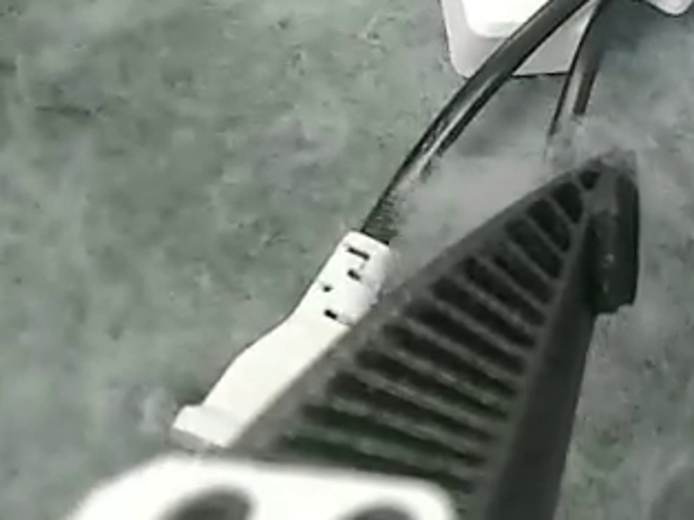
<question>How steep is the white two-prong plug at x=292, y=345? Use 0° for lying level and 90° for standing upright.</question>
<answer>1°</answer>
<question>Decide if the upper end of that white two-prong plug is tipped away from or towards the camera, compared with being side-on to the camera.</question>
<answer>Away from the camera</answer>
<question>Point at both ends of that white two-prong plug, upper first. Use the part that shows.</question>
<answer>x=387, y=248 and x=188, y=452</answer>
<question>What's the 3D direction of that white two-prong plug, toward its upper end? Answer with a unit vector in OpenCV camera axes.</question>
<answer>(0.67, -0.69, 0.29)</answer>
